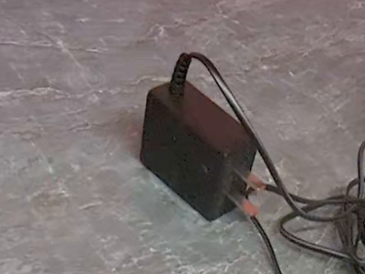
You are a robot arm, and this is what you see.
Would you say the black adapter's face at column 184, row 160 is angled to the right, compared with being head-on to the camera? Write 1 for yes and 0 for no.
0
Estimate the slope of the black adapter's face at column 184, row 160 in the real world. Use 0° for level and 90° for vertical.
88°
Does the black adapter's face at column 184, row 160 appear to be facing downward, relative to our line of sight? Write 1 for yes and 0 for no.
1
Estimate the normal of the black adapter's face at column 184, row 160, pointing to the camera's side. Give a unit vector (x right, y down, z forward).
[-0.67, 0.25, -0.70]
